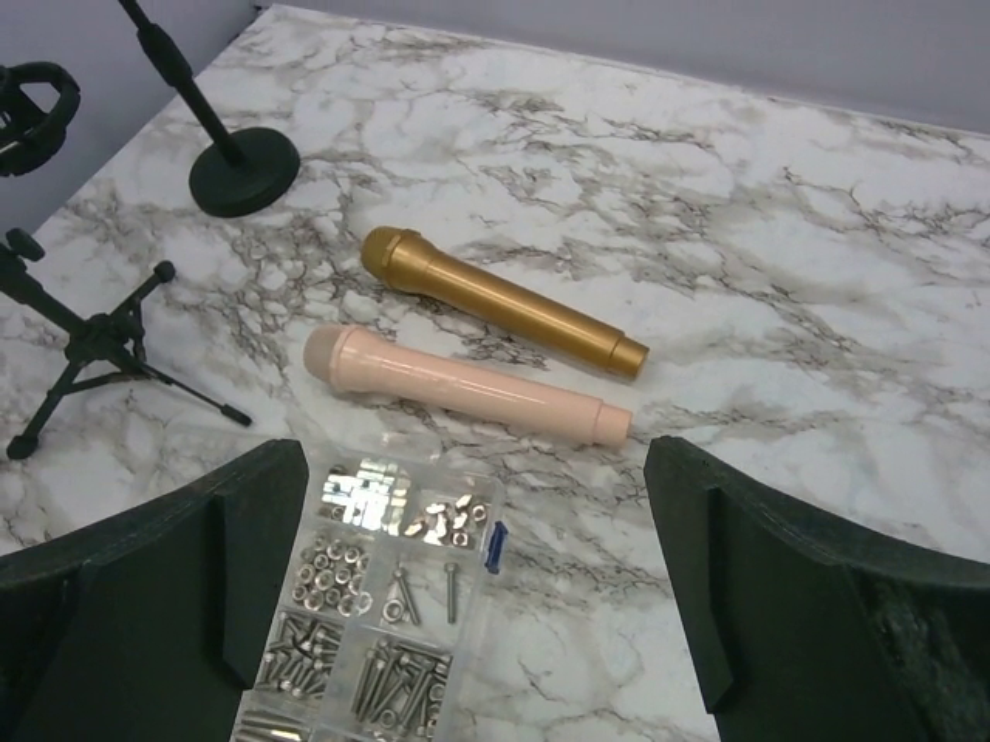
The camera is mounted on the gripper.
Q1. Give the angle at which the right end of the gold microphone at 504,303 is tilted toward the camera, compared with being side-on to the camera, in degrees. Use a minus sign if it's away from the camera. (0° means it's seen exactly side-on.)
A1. 20

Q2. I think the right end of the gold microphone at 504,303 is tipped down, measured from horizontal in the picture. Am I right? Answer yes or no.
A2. yes

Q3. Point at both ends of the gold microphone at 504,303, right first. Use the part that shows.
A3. 642,364 and 364,242

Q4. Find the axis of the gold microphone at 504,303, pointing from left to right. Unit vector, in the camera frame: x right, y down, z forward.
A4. [0.86, 0.41, -0.30]

